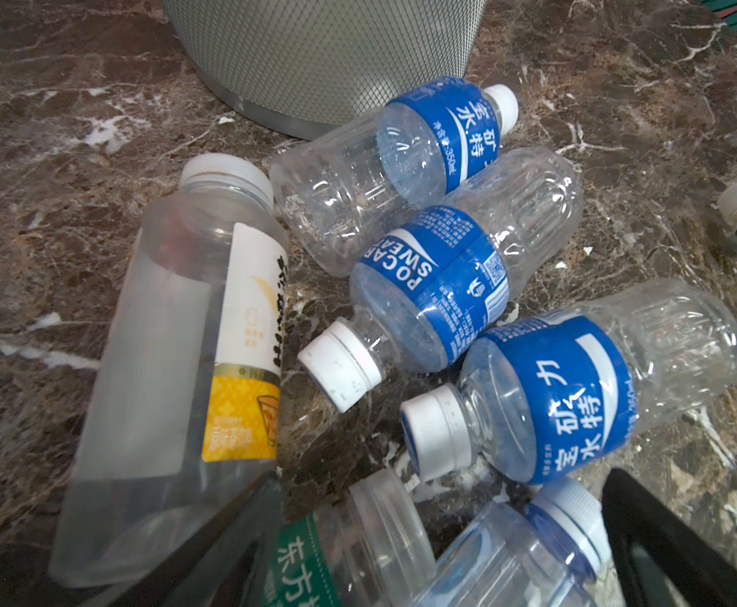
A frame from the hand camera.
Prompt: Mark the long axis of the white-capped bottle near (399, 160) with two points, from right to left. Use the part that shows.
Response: (514, 94) and (287, 223)

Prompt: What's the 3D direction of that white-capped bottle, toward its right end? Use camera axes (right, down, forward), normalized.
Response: (0.81, -0.56, 0.19)

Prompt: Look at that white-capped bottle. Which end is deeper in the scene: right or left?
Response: Right

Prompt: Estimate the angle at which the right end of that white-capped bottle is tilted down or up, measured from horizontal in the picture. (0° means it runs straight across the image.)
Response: 29° up

